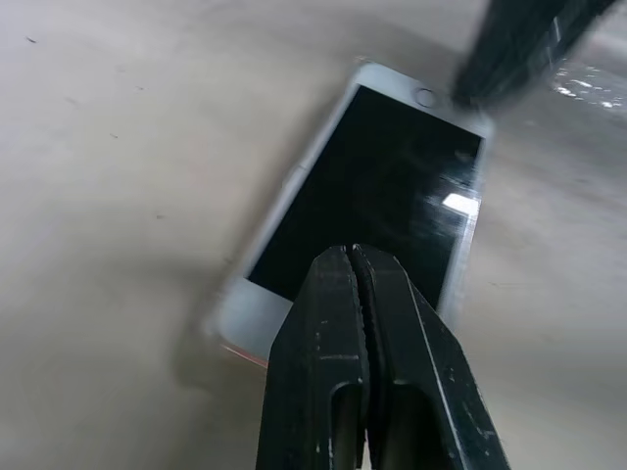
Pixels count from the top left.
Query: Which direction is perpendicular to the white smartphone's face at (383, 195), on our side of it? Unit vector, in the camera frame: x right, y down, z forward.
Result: x=0.17, y=-0.47, z=-0.87
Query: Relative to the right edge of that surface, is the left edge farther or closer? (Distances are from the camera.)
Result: closer
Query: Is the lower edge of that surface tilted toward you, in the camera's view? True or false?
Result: true
